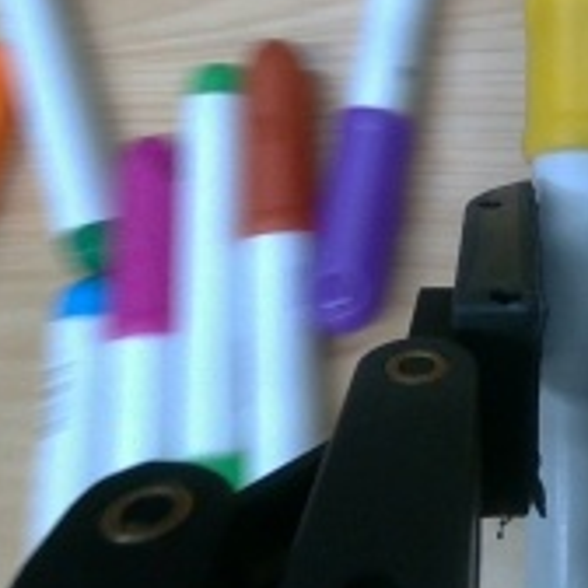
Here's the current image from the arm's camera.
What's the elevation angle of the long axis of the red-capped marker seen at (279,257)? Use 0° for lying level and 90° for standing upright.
1 degree
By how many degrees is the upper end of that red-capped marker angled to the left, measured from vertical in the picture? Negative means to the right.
-1
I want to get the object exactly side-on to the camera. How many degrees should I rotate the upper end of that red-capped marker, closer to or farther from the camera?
turn it 11 degrees closer to the camera
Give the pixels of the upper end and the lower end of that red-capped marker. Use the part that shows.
(282,43) and (277,478)
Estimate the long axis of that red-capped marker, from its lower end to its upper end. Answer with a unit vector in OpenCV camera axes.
[-0.01, -0.99, 0.14]
